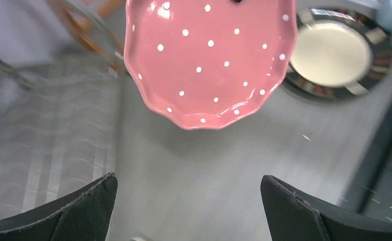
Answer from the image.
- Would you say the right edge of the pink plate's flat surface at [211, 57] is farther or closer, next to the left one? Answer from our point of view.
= farther
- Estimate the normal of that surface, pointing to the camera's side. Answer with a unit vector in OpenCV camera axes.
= [0.28, 0.32, -0.90]
